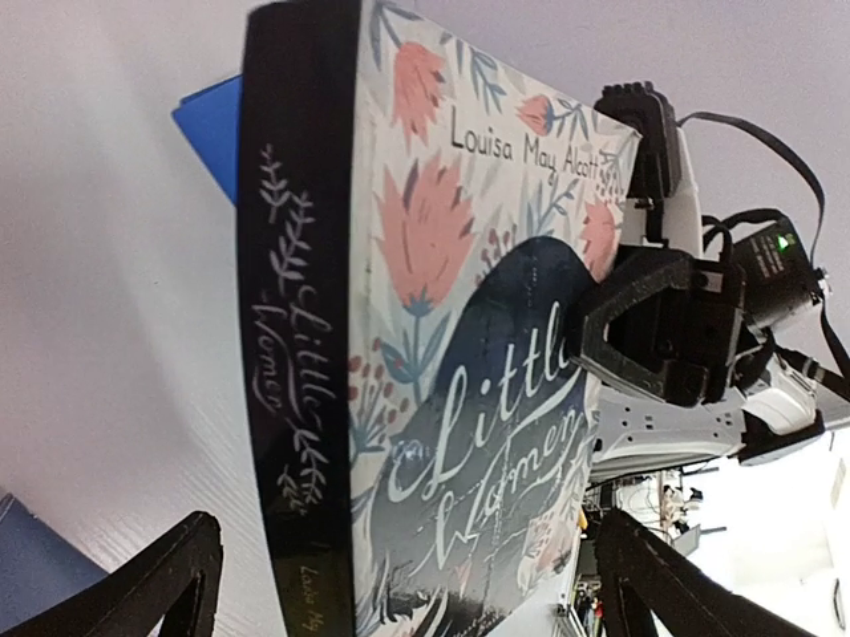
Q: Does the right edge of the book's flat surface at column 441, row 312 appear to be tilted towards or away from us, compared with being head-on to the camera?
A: Away from us
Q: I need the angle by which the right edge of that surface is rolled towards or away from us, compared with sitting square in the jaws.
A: Away from us by 48 deg
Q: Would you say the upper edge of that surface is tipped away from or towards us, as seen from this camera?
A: Towards us
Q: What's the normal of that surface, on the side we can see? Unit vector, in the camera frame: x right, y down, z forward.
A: x=0.76, y=0.19, z=-0.62
